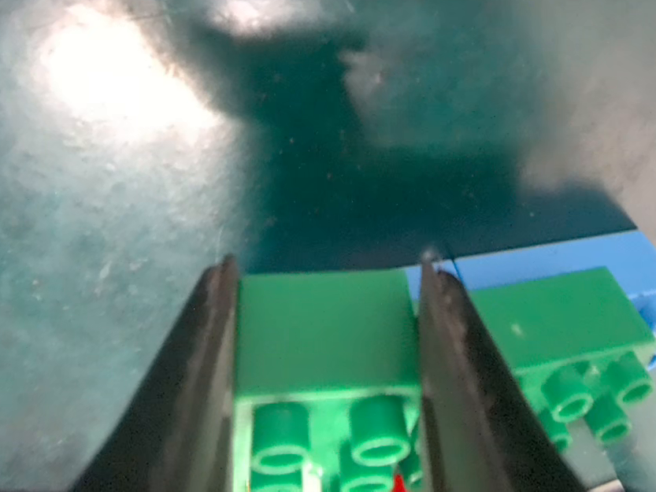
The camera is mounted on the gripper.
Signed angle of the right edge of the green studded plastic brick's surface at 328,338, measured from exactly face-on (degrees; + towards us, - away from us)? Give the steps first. Normal (right, down, forward): (0.11, -0.54, -0.83)
Result: -7
